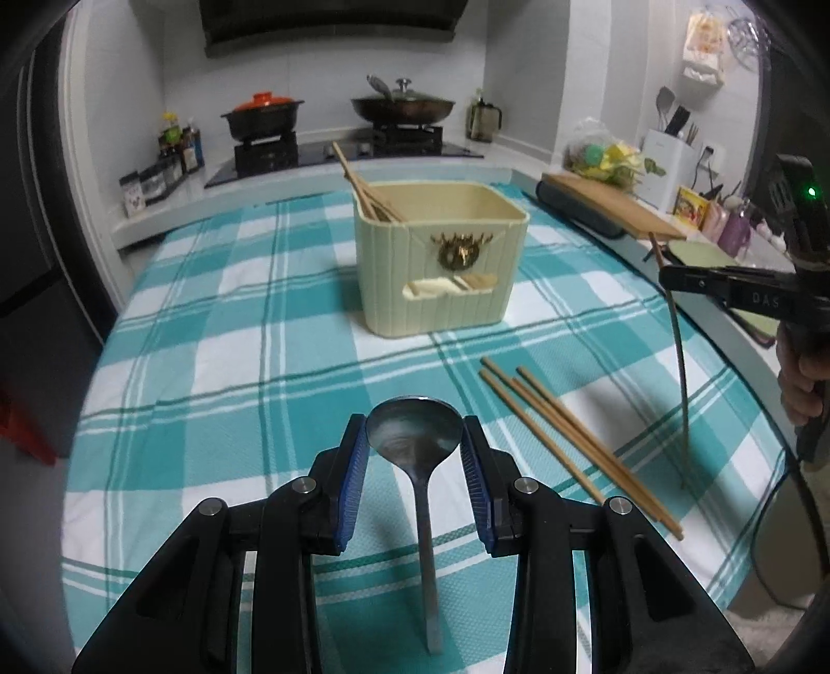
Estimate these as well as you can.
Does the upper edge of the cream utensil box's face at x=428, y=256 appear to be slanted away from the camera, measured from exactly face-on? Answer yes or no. no
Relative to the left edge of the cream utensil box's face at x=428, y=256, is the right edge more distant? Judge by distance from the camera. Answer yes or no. yes
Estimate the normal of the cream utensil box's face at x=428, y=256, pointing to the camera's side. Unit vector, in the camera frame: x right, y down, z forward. (0.25, 0.68, -0.69)
